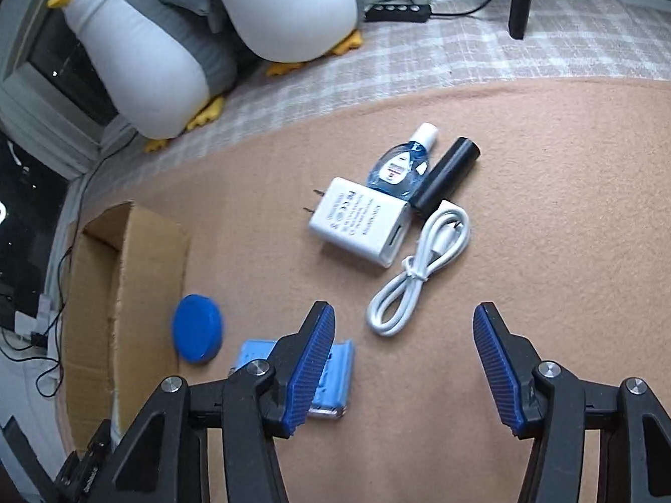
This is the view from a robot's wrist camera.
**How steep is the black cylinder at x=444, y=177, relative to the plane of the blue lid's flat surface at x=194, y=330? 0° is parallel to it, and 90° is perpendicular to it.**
2 deg

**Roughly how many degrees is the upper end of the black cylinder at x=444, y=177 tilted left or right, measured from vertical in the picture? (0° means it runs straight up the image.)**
right by 38 deg

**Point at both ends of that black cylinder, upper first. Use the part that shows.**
x=472, y=141 and x=416, y=213

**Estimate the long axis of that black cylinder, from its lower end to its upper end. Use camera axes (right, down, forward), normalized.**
x=0.62, y=-0.78, z=-0.04

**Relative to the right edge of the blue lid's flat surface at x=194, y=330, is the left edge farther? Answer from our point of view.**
yes

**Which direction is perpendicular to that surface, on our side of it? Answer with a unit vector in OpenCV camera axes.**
x=-0.36, y=-0.29, z=-0.88

